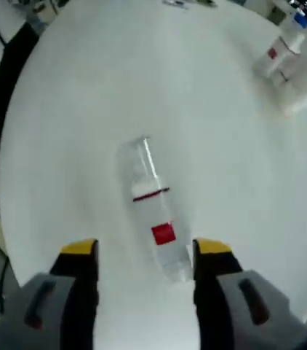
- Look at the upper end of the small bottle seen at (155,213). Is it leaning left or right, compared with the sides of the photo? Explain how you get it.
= Ends: upper (128,142); lower (182,282)
Result: Left
